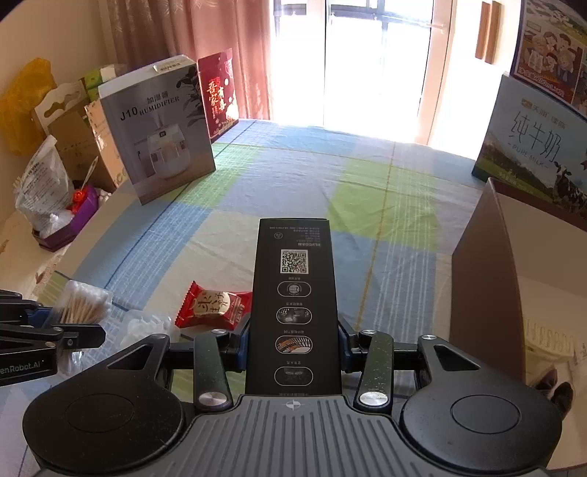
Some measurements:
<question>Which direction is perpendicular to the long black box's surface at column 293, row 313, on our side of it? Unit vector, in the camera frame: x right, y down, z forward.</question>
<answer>[-0.01, -0.65, -0.76]</answer>
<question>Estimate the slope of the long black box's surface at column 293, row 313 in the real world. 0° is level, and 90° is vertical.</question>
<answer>2 degrees</answer>
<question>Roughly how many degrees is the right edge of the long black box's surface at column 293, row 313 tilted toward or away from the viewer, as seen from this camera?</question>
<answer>0 degrees</answer>
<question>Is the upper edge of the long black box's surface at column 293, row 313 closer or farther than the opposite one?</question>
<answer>farther</answer>
